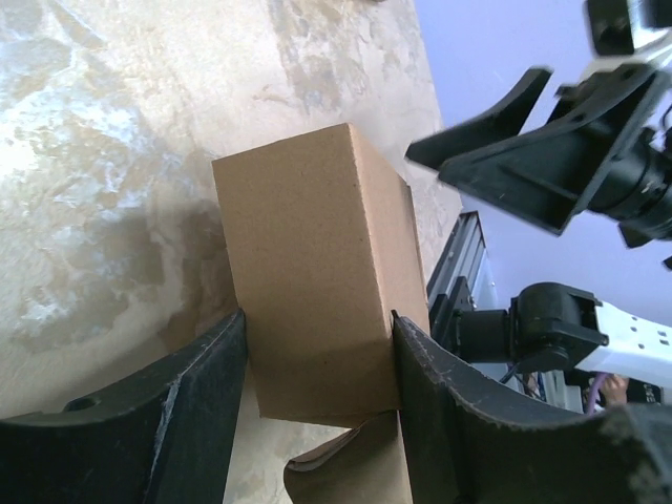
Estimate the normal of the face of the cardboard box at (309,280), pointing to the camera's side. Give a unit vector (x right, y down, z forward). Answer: x=-0.26, y=0.07, z=-0.96
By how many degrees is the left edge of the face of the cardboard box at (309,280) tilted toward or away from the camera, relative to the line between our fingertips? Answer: 15 deg away.
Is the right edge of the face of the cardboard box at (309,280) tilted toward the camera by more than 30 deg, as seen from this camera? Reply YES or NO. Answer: NO
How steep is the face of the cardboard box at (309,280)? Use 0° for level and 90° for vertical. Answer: 75 deg.
